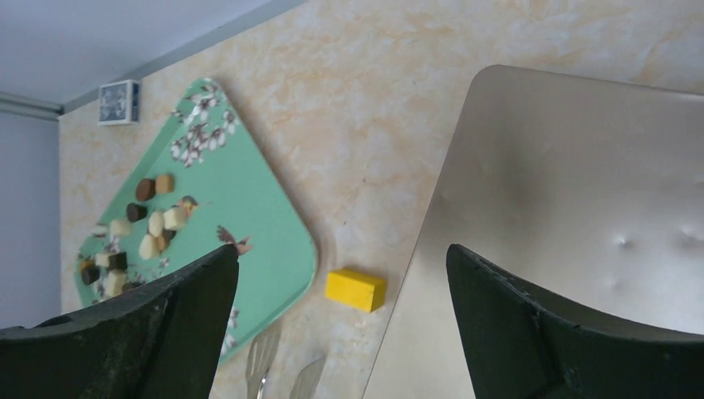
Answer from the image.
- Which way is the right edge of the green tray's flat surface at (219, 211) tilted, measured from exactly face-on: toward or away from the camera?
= Toward the camera.
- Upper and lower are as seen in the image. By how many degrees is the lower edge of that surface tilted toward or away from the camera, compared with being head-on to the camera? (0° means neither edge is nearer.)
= Toward the camera by 1°.
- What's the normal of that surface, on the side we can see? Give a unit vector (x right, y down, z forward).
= x=-0.49, y=-0.03, z=-0.87
